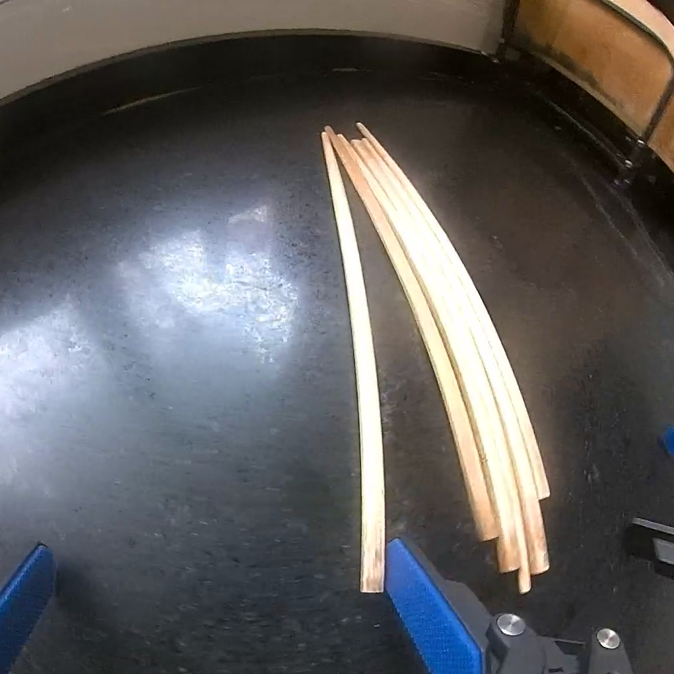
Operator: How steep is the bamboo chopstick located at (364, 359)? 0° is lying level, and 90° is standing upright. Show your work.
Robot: Ends: lower (370, 591); upper (323, 132)
Axis, upper to lower (right, down, forward): x=0.06, y=0.83, z=-0.55
Up: x=0.23, y=-0.55, z=-0.80
Result: 0°
